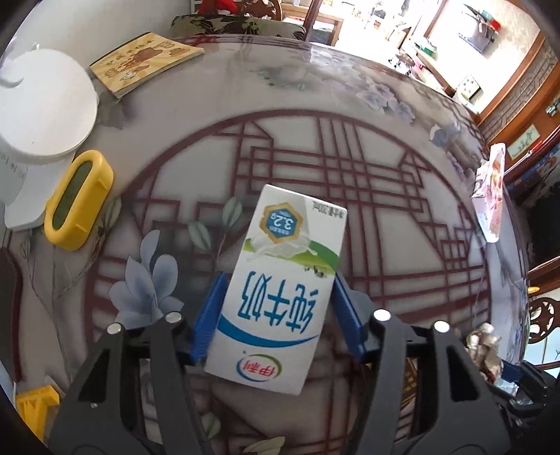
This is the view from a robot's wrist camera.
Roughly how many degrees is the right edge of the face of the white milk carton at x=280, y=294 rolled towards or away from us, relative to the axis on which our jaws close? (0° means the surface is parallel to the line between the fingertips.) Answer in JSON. {"direction": "away", "degrees": 4}
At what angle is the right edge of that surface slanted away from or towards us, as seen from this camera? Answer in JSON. {"direction": "away", "degrees": 5}
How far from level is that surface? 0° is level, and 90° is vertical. 4 degrees
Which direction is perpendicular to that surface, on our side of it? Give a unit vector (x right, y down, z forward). x=0.09, y=-0.33, z=-0.94
